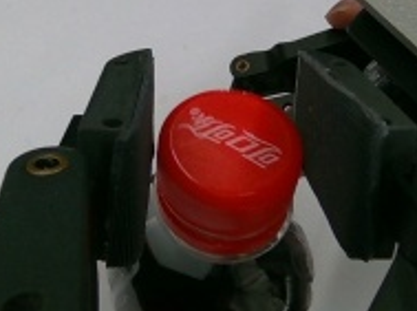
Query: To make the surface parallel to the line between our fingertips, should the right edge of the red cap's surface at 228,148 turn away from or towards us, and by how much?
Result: Turn it towards us by 4 degrees.
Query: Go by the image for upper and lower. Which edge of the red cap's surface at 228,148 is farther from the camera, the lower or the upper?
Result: Upper.
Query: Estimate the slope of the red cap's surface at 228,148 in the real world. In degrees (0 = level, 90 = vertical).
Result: 4 degrees.
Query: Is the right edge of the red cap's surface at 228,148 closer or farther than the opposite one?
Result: Farther.
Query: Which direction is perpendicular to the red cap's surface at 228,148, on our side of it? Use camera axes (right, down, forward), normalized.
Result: [0.10, -0.57, -0.82]
